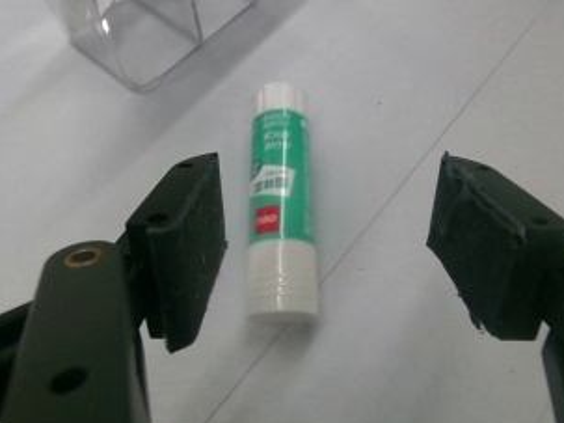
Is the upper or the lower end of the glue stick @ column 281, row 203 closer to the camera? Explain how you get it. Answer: Ends: upper column 281, row 82; lower column 281, row 321
Axis, lower to upper (right, down, forward): (0.00, -0.91, 0.40)
Result: the lower end
